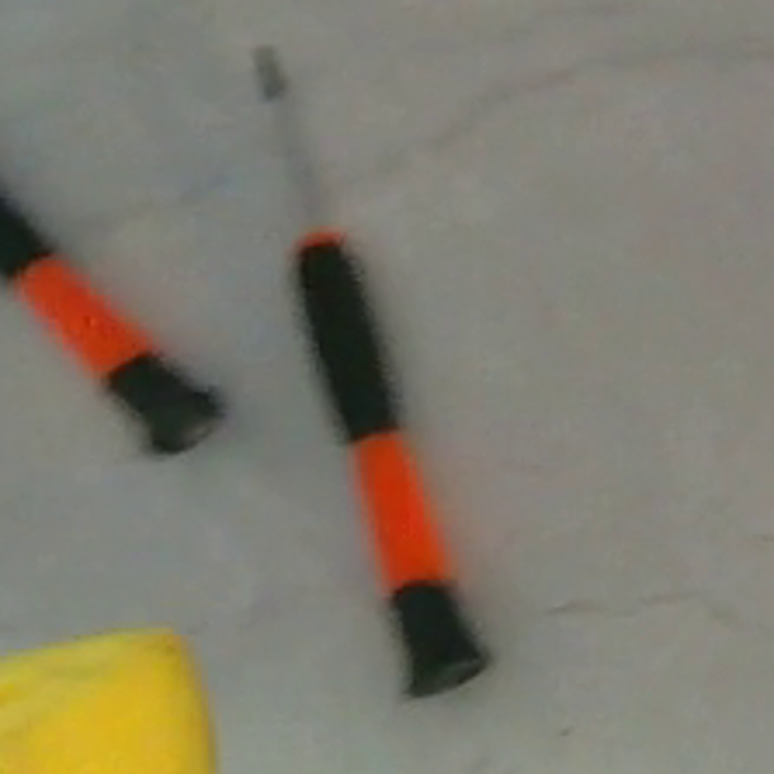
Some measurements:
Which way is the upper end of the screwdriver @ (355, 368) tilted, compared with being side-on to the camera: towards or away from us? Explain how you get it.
Ends: upper (265, 48); lower (447, 690)
Axis, lower to upper (right, down, forward): x=-0.26, y=-0.86, z=0.45
Result: Away from us.
